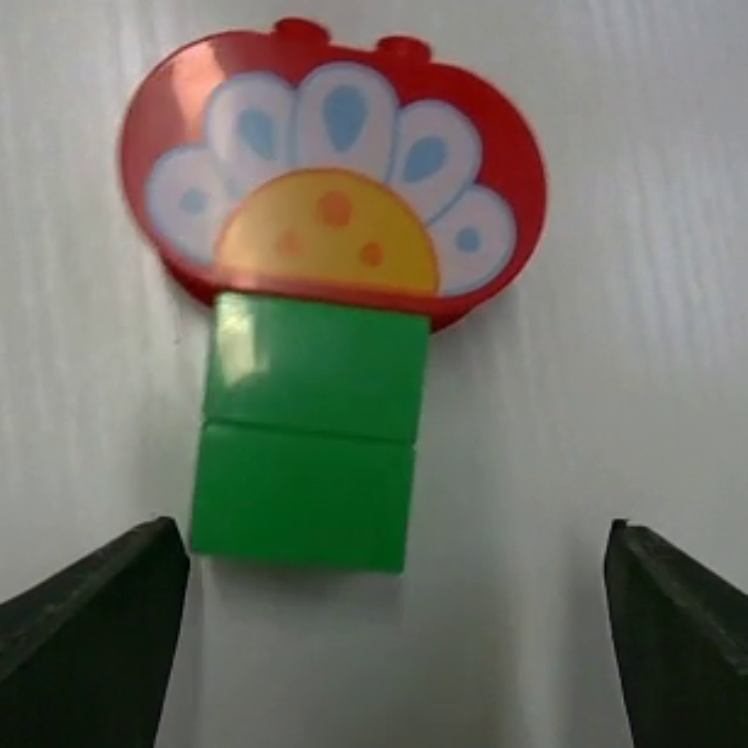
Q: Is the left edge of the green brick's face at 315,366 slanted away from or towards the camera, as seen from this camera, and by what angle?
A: 1 degree towards
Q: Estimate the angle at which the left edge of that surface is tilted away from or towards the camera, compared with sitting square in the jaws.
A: 8 degrees towards
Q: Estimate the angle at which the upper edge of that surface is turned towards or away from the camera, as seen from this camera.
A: 4 degrees away
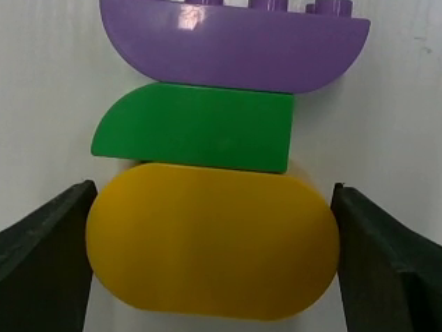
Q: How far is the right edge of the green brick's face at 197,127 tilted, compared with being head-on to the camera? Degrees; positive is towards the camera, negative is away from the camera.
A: 3
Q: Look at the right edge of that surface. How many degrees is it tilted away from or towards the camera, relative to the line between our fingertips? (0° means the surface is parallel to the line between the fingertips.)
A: 1 degree away
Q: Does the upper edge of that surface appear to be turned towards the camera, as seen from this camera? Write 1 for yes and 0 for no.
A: 1
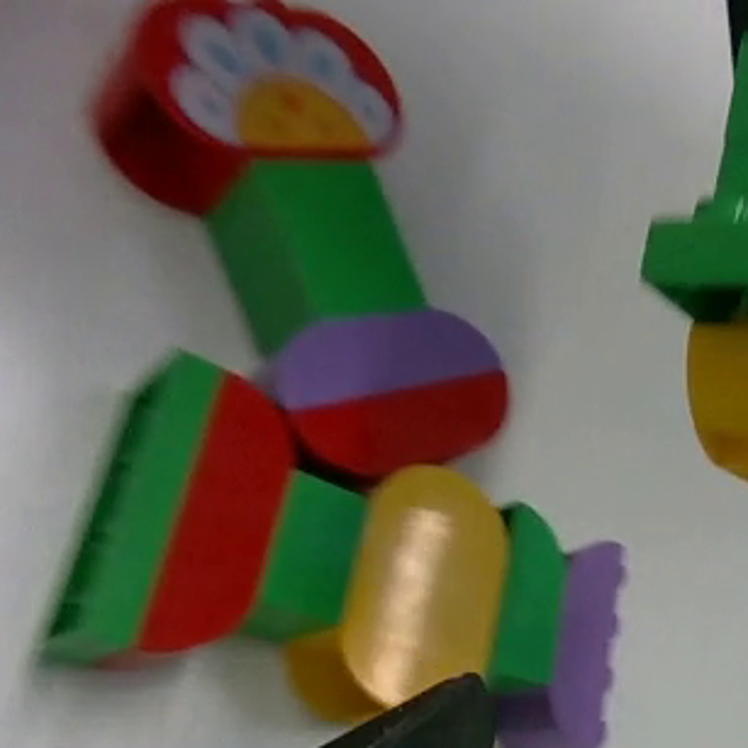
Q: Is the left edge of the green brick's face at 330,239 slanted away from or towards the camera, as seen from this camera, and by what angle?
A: 28 degrees towards
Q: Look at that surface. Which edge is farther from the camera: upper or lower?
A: upper
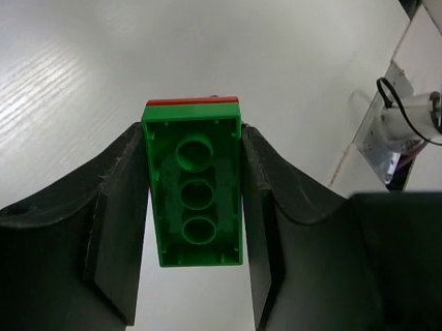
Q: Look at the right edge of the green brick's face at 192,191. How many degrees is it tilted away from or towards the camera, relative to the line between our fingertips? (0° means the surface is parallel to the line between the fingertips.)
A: 1 degree towards
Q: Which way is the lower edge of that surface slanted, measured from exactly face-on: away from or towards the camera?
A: away
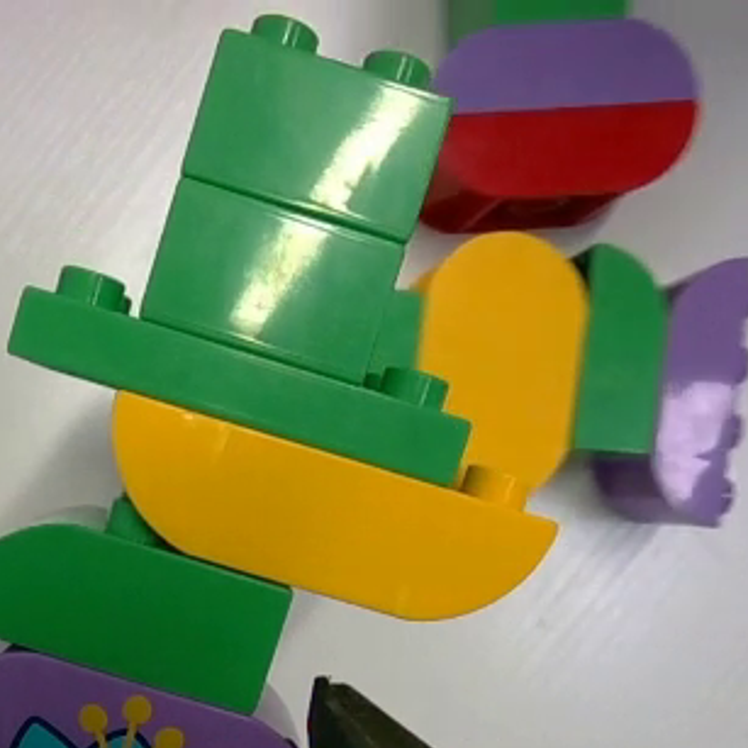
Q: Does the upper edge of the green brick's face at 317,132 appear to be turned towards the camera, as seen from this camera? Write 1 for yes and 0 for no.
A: 0
